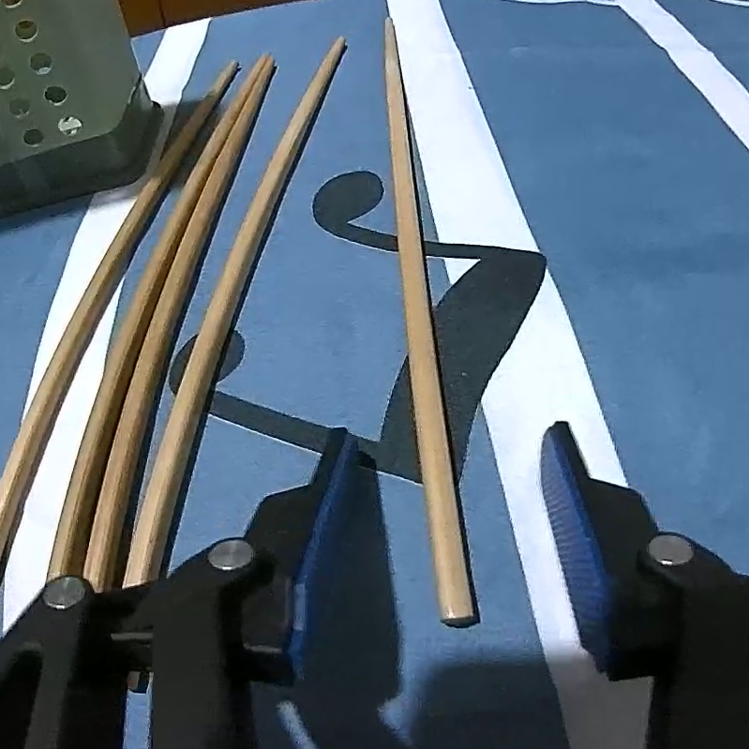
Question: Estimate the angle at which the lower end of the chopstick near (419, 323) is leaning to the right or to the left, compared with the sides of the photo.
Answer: right by 6 deg

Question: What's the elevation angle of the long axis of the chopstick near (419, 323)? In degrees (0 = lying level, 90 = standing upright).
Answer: 1 deg

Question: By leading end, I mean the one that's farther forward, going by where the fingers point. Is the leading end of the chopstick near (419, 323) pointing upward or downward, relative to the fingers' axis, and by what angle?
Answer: up by 35 deg

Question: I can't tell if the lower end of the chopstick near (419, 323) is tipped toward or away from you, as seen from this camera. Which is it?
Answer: toward

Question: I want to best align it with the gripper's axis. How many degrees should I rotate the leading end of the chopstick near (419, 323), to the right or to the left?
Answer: turn it right by 9 deg

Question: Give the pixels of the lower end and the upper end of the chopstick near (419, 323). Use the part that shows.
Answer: (457, 626) and (388, 18)

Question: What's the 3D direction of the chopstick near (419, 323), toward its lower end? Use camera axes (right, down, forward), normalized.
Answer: (0.04, 0.84, -0.55)

